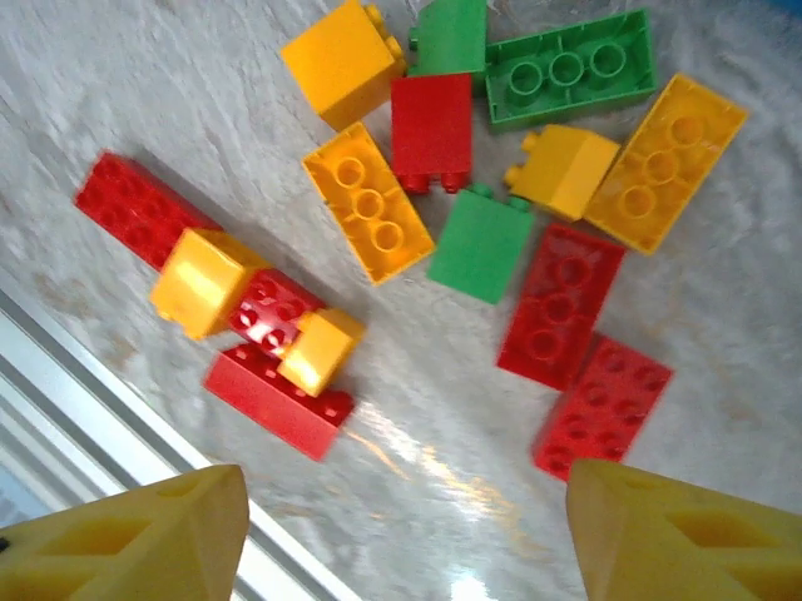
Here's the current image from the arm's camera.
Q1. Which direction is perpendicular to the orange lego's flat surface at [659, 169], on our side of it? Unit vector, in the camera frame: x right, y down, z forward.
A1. [-0.17, 0.05, -0.99]

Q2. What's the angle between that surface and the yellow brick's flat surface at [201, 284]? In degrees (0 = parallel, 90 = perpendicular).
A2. 2 deg

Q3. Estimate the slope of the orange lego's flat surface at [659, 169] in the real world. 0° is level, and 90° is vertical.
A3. 2 deg

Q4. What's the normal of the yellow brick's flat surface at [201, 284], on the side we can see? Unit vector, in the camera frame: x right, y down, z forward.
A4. [-0.16, 0.08, -0.98]

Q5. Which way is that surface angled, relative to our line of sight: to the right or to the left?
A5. left

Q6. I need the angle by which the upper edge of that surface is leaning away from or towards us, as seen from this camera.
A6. towards by 4 deg

